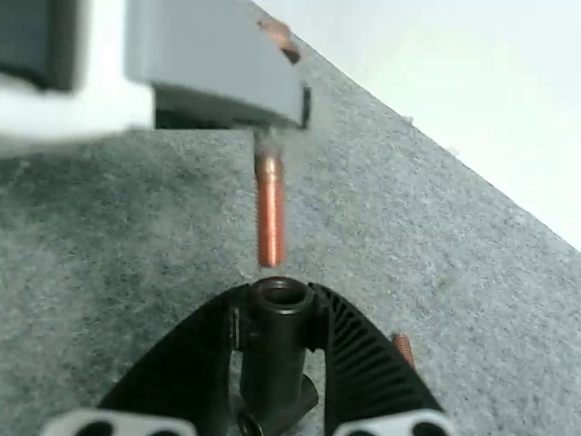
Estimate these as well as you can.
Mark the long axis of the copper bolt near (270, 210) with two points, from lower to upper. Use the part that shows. (270, 267) and (271, 153)
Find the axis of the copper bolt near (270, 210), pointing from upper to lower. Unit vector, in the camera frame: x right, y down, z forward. [0.00, 1.00, 0.00]
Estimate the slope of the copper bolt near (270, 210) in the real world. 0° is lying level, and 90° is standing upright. 44°
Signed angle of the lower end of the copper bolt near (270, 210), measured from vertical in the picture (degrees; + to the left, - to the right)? 0
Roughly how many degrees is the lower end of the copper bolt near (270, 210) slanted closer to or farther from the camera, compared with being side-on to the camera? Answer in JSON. {"direction": "closer", "degrees": 1}
